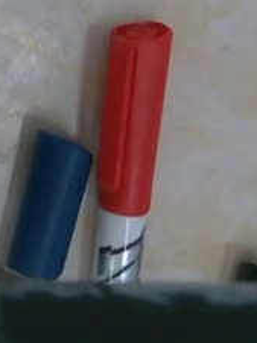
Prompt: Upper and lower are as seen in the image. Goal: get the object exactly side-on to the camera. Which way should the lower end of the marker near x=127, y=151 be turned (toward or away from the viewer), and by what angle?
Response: Turn it toward the viewer by 16°

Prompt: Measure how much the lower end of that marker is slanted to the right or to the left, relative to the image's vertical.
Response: To the left by 5°

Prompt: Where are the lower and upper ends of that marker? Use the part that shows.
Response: x=115, y=285 and x=139, y=21

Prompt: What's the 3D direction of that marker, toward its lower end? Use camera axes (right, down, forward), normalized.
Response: [-0.11, 0.95, 0.30]

